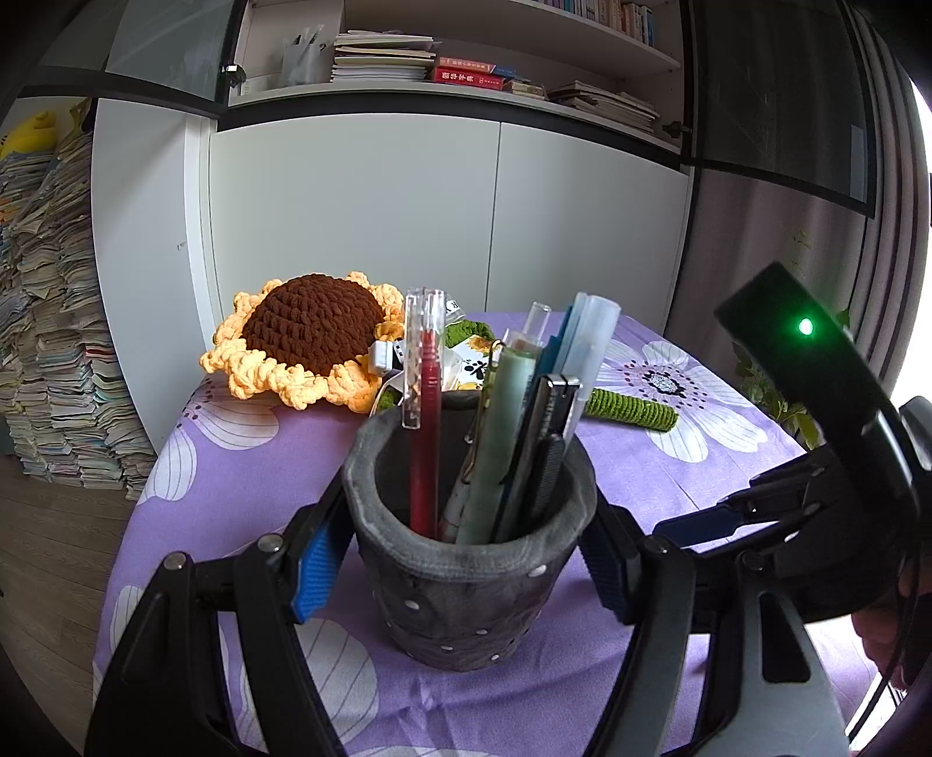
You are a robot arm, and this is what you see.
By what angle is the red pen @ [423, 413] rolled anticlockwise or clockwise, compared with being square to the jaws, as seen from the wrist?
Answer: 0°.
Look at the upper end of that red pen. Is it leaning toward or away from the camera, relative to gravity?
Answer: Away.
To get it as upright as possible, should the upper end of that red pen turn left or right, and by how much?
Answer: 0°.
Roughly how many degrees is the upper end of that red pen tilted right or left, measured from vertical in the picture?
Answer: 0°.
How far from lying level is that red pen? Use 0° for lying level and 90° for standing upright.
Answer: 61°.
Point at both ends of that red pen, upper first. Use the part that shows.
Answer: [425, 288] and [425, 539]
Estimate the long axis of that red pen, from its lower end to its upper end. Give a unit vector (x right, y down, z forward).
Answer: [0.01, -1.00, -0.02]
